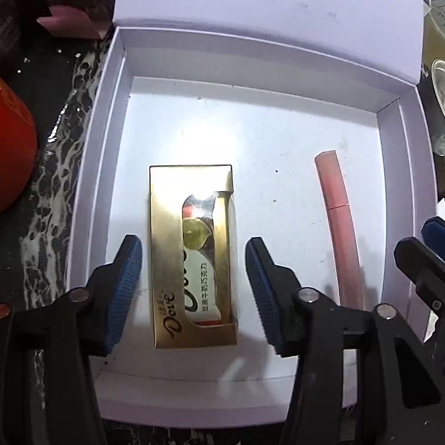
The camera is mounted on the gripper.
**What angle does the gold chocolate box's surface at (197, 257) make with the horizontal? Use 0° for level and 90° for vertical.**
4 degrees

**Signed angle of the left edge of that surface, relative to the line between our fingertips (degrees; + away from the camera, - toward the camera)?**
-5

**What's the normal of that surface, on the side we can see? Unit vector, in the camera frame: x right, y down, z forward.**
x=0.21, y=-0.06, z=-0.98

